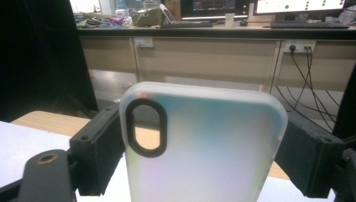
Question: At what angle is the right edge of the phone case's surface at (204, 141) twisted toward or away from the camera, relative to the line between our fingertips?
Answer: 6 degrees toward the camera.

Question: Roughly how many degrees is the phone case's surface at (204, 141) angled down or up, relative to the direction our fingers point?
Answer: 7 degrees down.

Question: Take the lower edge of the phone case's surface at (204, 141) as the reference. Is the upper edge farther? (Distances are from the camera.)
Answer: No.

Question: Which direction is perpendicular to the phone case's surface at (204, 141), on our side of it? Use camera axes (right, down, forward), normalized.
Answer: (-0.10, 0.41, -0.91)

